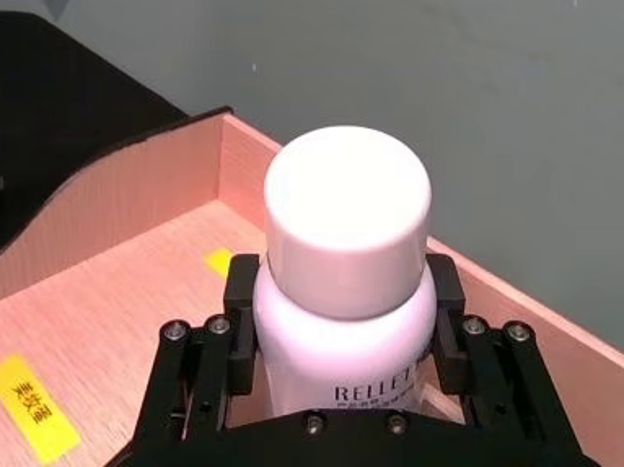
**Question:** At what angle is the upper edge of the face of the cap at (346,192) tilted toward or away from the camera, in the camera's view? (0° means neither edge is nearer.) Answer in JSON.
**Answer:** {"direction": "away", "degrees": 41}

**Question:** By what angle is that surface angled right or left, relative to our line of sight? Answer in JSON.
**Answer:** {"direction": "none", "degrees": 0}

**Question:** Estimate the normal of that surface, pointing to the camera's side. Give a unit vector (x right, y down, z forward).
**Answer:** [-0.04, -0.61, -0.79]

